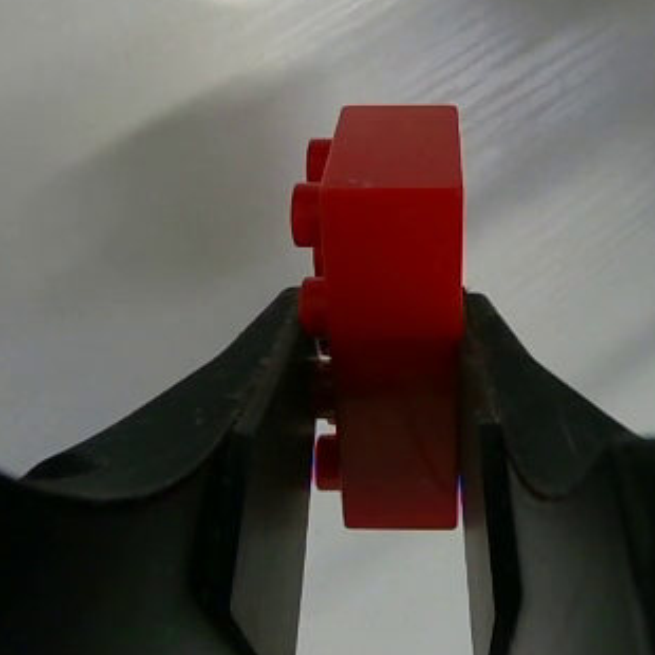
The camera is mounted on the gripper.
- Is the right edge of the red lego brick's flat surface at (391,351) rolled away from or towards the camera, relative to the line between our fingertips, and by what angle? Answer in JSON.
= {"direction": "none", "degrees": 0}
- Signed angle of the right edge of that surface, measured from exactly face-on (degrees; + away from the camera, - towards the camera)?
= -1
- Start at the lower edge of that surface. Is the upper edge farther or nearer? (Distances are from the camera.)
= Nearer.
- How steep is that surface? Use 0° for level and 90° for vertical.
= 22 deg.
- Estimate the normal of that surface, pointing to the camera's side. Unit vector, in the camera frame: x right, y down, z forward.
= x=-0.09, y=0.53, z=-0.84
